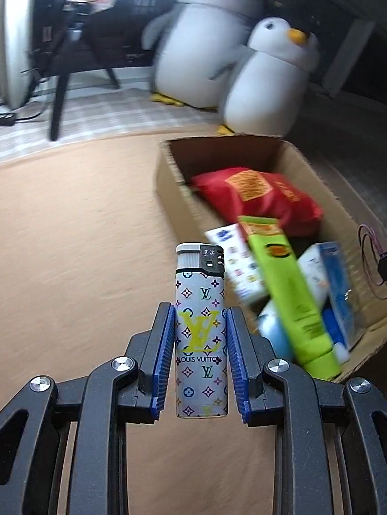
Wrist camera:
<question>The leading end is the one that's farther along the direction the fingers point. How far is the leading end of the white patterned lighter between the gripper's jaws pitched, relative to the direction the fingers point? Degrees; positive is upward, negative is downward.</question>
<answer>52</answer>
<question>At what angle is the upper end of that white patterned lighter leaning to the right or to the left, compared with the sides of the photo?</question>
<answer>to the left by 1°</answer>
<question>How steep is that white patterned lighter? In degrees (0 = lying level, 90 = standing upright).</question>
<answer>12°</answer>
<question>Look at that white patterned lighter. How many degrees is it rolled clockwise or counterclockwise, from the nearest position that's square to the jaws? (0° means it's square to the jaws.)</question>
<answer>counterclockwise by 1°</answer>
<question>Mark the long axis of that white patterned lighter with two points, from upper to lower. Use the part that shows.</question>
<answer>x=200, y=243 and x=203, y=418</answer>
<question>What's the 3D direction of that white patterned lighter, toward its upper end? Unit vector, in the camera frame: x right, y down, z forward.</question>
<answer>x=-0.01, y=-0.94, z=0.33</answer>
